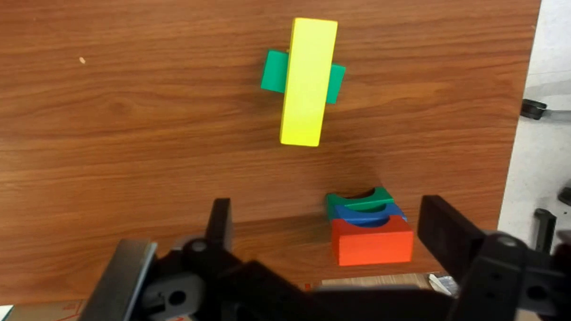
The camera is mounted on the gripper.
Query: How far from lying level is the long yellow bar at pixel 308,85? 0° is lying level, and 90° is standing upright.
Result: 1°.
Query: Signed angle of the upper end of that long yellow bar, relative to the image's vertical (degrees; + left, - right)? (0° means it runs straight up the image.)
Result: -8
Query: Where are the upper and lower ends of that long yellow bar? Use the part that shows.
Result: 317,19 and 299,145
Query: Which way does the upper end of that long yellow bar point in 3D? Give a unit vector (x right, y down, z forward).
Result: (0.11, -0.94, -0.33)
